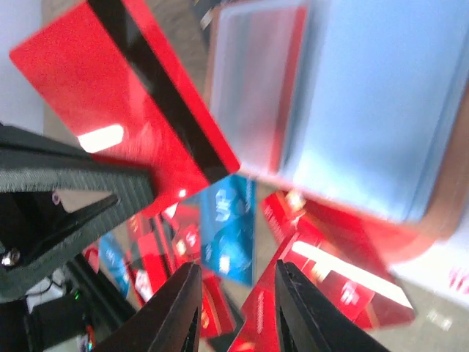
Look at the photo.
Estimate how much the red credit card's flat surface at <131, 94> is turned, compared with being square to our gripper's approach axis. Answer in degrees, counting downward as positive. -1
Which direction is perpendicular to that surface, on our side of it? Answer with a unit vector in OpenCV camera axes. [0.03, 0.41, -0.91]
